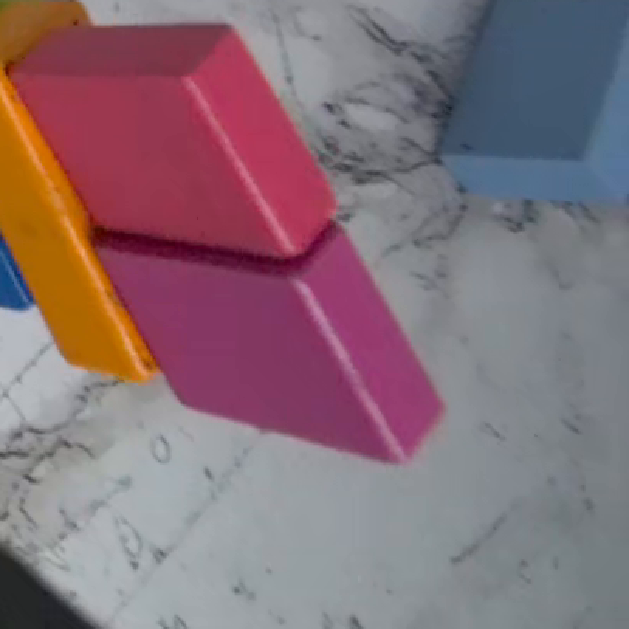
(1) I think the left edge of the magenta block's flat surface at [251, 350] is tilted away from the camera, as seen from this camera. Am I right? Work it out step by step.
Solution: Normal (right, down, forward): x=-0.42, y=0.61, z=-0.67
Result: yes
